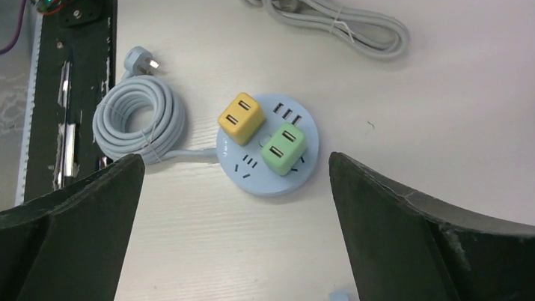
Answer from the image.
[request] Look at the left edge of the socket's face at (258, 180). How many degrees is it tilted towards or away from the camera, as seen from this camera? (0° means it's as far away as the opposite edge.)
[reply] away by 9°
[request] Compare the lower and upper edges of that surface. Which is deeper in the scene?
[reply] upper
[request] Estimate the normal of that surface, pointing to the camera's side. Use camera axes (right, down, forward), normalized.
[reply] (-0.12, -0.23, -0.97)
